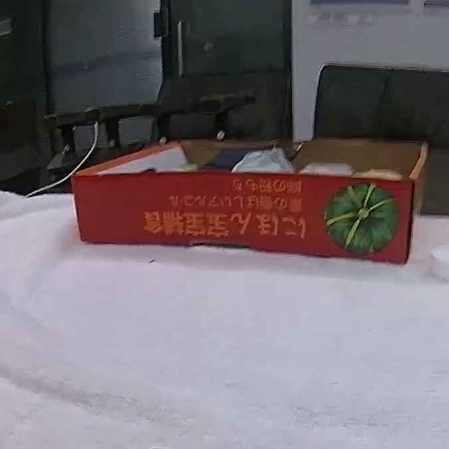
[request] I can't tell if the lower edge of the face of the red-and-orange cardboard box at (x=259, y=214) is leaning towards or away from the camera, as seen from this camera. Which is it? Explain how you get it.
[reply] Normal (right, down, forward): [-0.39, 0.32, -0.87]
Result: Away from the camera
